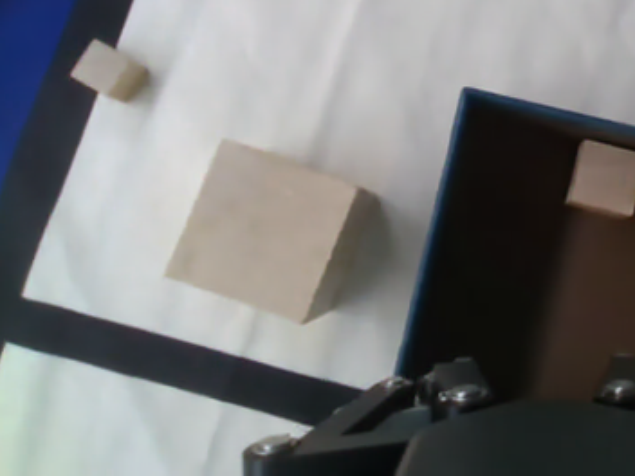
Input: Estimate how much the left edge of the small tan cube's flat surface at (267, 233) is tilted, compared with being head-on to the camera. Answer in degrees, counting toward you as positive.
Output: -15
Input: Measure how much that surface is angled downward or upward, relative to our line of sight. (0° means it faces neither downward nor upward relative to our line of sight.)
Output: Up by 1 deg.
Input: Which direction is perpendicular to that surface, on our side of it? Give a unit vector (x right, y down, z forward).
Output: x=-0.20, y=-0.01, z=-0.98
